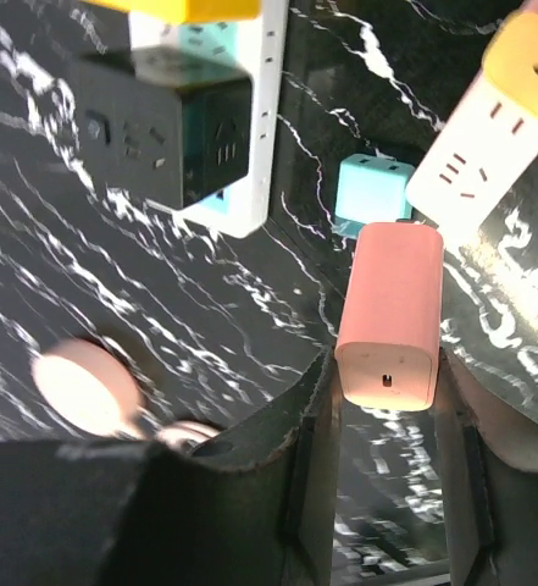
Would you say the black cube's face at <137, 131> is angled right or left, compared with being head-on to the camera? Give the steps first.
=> Normal (right, down, forward): x=-0.49, y=0.48, z=-0.73
Result: left
